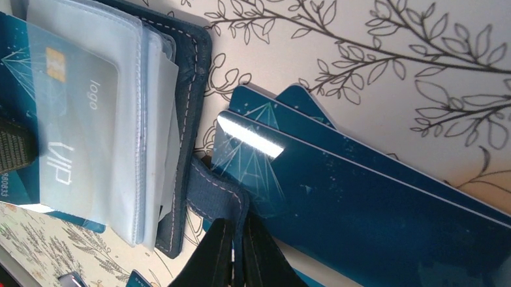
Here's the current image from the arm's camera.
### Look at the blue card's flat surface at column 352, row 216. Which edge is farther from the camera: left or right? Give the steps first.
Normal (right, down, forward): x=-0.42, y=0.39, z=-0.82
Result: the left edge

